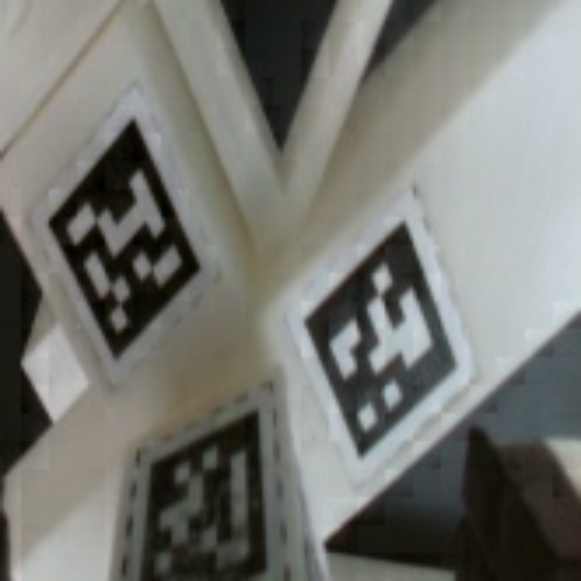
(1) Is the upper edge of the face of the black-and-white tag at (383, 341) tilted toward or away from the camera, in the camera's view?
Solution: toward the camera
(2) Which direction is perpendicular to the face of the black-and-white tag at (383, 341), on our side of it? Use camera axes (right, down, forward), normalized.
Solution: (0.10, 0.45, -0.89)
